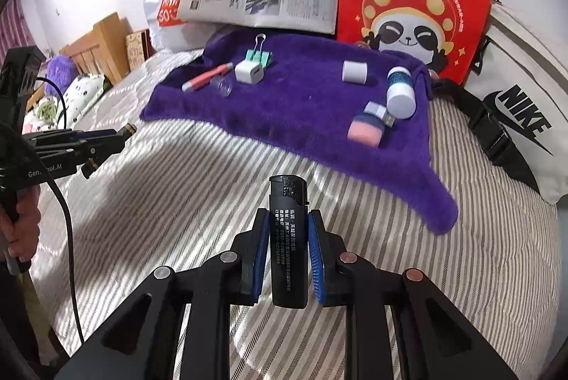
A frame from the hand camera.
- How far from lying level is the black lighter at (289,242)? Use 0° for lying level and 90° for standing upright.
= 20 degrees
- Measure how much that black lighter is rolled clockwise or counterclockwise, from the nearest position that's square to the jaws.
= counterclockwise by 1 degree
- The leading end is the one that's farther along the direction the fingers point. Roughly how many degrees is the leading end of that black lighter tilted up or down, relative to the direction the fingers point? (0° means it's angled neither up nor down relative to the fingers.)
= up by 57 degrees
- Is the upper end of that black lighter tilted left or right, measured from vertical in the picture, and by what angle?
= left by 1 degree
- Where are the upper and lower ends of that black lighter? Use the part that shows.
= (288,175) and (290,308)
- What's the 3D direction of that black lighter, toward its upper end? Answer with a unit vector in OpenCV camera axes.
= (-0.01, -0.98, 0.18)
